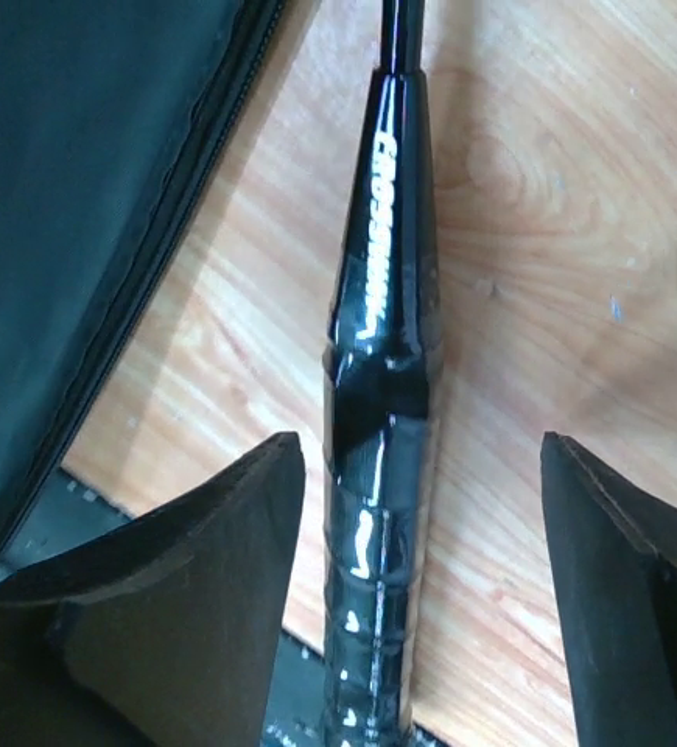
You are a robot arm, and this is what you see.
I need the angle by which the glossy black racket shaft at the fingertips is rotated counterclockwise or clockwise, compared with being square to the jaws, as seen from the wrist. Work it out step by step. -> Ends: upper [403, 0]; lower [362, 746]
Axis, lower to upper (right, down, forward): x=0.02, y=-0.89, z=-0.45
Fingers: x=0.08, y=-0.77, z=0.63
Result: 5° clockwise.
